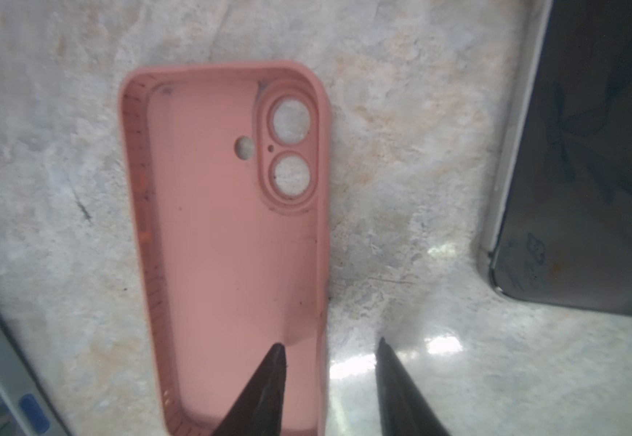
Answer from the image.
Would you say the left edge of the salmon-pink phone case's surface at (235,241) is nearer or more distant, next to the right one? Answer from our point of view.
more distant

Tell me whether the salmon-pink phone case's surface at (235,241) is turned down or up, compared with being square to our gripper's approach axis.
up

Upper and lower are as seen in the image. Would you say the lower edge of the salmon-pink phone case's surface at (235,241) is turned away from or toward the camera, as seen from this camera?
away

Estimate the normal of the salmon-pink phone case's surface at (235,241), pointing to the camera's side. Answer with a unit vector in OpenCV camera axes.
x=-0.20, y=0.21, z=-0.96

